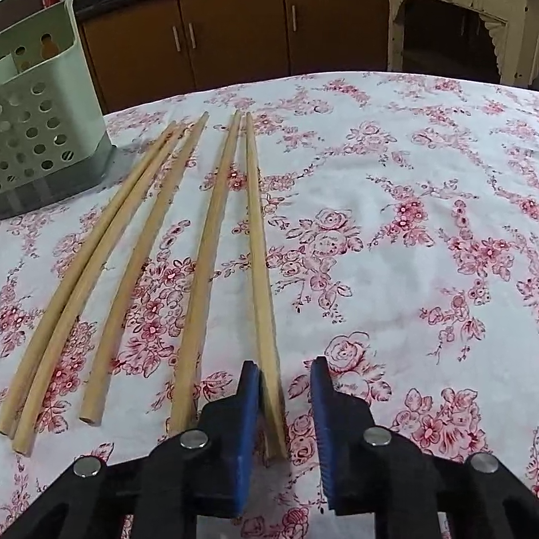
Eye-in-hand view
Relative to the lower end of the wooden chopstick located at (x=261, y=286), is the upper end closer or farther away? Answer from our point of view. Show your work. Ends: upper (x=248, y=113); lower (x=279, y=458)
Axis, lower to upper (right, down, forward): (-0.08, -0.75, 0.66)
Result: Farther away.
